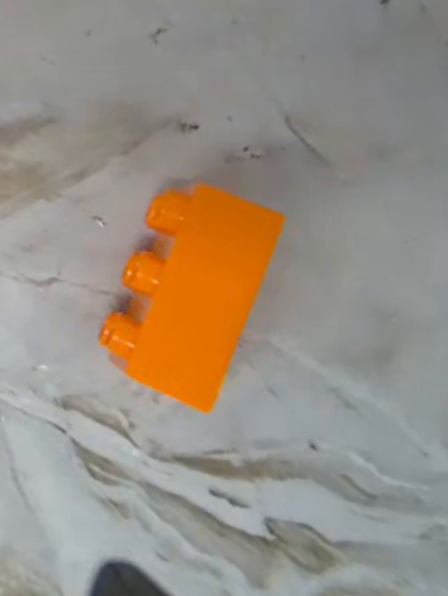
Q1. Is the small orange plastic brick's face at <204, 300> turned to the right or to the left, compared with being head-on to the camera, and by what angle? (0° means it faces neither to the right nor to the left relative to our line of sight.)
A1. 11° right

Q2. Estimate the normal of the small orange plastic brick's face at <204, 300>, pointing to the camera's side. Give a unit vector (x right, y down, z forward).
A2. x=0.20, y=0.04, z=-0.98

